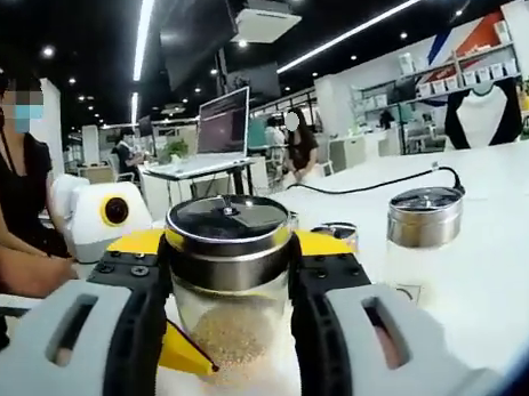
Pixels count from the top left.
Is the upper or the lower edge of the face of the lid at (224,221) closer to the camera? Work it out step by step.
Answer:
Normal (right, down, forward): [0.02, -0.91, -0.42]
Result: Lower.
